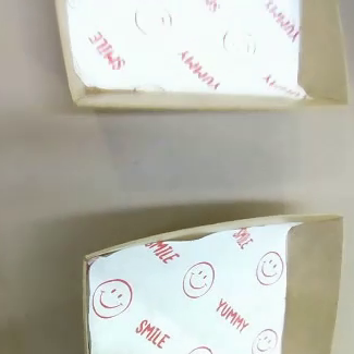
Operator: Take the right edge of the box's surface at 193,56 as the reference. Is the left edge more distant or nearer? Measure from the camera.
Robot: Nearer
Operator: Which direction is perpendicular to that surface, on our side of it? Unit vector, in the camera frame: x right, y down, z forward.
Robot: x=0.29, y=0.09, z=-0.95
